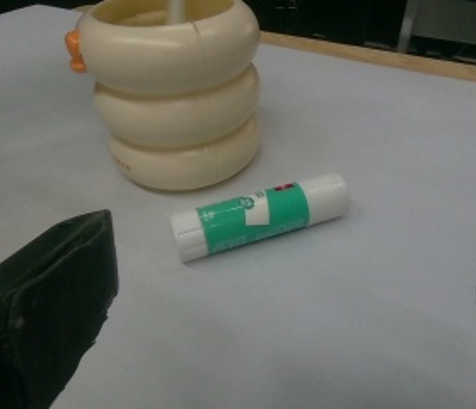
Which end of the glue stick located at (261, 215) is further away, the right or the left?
right

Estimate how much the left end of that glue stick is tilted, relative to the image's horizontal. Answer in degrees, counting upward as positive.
-16

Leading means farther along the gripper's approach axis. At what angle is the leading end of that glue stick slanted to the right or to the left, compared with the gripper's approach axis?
right by 71 degrees

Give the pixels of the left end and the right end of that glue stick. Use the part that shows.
(175, 240) and (347, 190)

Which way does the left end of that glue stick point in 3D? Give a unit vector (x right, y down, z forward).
x=-0.94, y=0.26, z=-0.20

